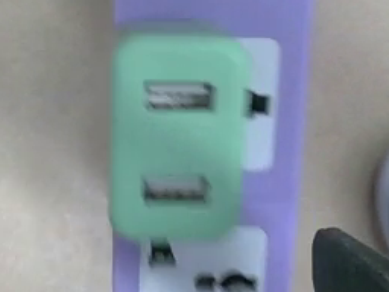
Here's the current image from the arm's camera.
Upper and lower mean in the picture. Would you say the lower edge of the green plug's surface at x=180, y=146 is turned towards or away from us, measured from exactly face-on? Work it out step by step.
Normal (right, down, forward): x=0.08, y=0.25, z=-0.96
Result: Away from us.
